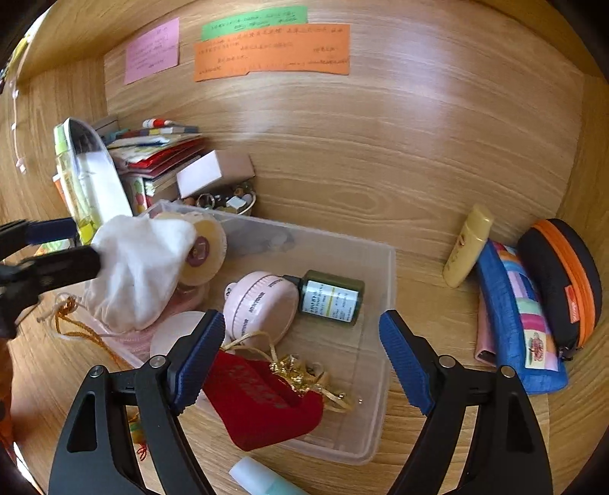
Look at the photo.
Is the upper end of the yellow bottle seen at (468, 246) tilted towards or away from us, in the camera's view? Towards.
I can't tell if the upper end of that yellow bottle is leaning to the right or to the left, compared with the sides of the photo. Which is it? Right.
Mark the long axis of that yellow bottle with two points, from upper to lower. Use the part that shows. (485, 207) and (447, 285)
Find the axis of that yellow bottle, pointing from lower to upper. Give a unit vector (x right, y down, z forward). [0.03, -0.79, -0.61]
